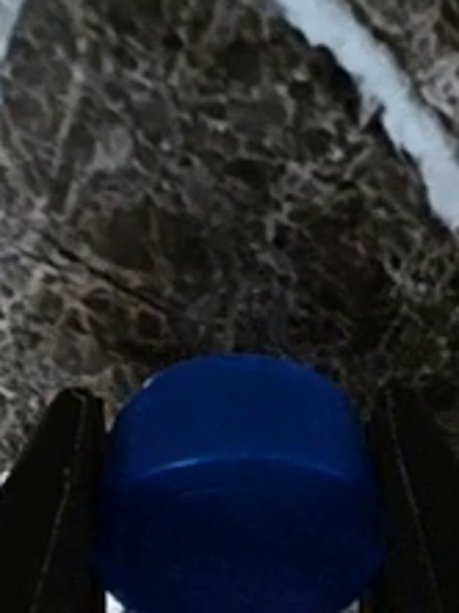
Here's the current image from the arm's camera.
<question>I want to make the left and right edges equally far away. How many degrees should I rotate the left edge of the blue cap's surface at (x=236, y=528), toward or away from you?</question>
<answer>turn it toward me by 1 deg</answer>
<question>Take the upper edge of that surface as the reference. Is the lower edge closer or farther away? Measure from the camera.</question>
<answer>farther away</answer>
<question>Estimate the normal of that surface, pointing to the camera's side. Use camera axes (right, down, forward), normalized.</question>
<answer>x=-0.01, y=0.41, z=-0.91</answer>
